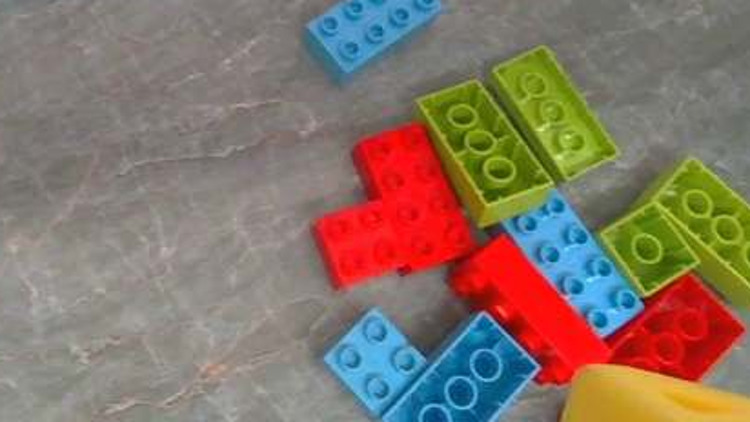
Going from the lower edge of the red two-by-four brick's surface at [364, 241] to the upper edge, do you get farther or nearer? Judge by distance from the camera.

farther

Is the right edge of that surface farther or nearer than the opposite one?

farther

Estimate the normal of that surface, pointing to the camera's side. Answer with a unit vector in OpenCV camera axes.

[0.22, -0.22, -0.95]

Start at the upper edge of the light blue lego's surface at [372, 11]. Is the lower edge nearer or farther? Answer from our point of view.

nearer

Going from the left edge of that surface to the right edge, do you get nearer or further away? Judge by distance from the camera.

further away

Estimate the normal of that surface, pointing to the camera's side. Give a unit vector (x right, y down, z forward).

[0.25, -0.23, -0.94]

